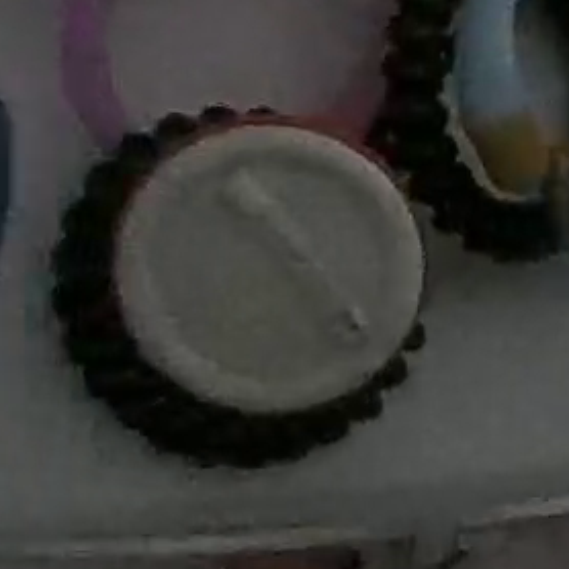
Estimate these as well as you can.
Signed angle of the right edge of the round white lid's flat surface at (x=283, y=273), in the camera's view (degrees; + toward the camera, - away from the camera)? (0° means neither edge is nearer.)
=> -2
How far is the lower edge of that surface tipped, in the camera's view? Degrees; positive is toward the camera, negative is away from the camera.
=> -16
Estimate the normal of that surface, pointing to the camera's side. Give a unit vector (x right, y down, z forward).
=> (0.04, 0.28, -0.96)
